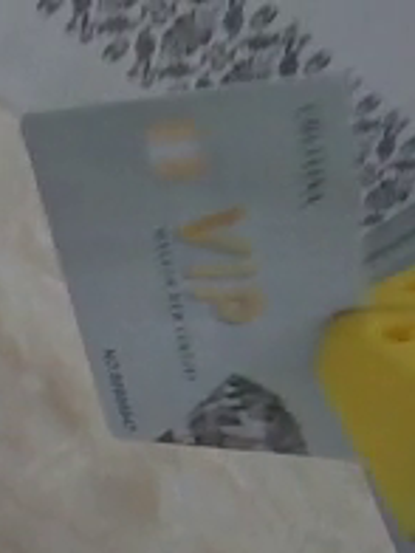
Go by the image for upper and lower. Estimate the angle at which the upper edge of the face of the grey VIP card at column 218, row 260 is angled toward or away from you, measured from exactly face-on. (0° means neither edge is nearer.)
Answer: 31 degrees toward me
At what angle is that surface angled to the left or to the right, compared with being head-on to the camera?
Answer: 21 degrees to the right
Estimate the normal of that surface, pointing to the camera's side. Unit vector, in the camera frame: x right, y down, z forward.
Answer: x=0.31, y=0.49, z=-0.81
